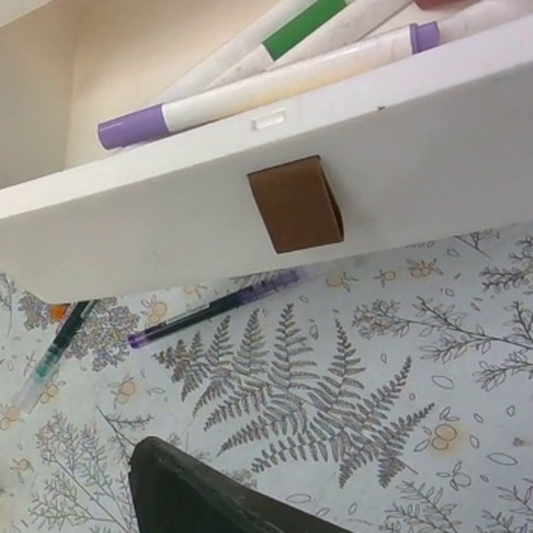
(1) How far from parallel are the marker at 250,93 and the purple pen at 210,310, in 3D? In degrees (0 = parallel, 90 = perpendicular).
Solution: 14°
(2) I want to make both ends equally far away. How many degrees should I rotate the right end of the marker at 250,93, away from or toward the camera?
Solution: turn it 2° away from the camera
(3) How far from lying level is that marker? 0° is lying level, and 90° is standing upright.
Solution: 8°
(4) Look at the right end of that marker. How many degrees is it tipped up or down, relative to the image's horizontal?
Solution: 17° up
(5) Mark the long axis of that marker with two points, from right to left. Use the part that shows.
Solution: 438,34 and 100,140
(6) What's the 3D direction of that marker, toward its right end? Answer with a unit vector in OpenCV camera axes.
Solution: x=0.98, y=-0.18, z=-0.05
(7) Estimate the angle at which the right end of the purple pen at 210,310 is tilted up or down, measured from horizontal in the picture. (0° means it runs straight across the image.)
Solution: 23° up
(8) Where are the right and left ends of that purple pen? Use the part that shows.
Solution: 298,273 and 129,344
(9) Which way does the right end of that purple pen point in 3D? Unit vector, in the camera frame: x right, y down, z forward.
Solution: x=0.91, y=-0.40, z=-0.05
